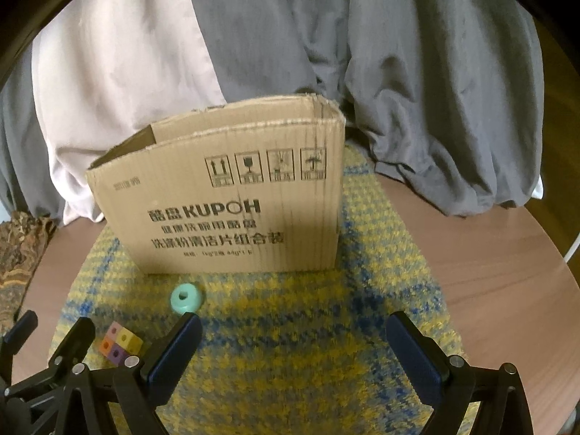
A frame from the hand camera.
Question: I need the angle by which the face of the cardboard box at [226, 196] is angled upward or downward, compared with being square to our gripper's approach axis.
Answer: 33° downward

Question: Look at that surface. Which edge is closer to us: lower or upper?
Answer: The upper edge

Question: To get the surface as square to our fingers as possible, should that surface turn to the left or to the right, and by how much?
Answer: 0°

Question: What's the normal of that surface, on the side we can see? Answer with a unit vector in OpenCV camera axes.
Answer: (-0.01, 0.63, -0.77)

